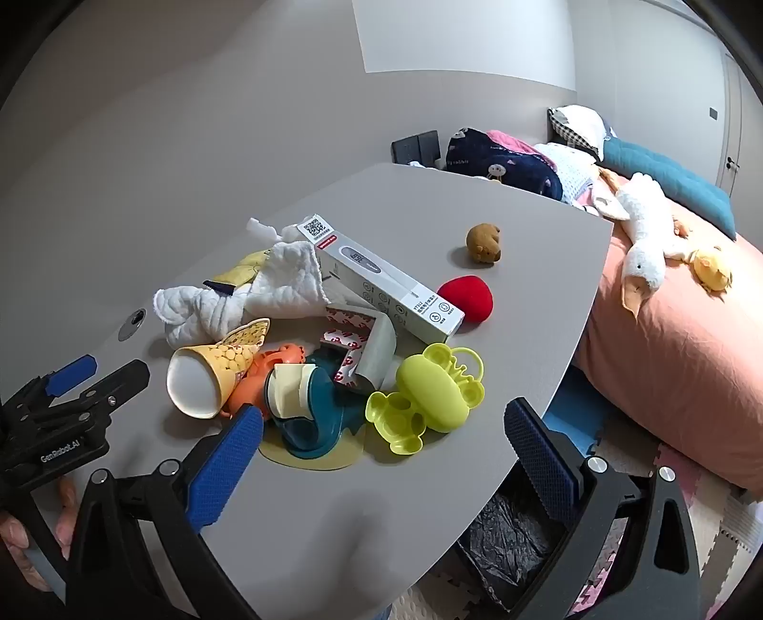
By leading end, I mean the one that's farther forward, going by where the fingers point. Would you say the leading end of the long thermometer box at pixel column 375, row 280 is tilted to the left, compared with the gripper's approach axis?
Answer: Yes
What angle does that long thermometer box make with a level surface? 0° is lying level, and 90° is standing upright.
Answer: 16 degrees
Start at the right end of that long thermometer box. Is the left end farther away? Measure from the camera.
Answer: Yes
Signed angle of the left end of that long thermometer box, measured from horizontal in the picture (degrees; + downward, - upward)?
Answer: -36
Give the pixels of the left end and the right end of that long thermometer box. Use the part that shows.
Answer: column 299, row 224 and column 451, row 337
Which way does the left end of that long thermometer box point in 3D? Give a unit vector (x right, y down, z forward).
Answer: x=-0.74, y=-0.58, z=0.35
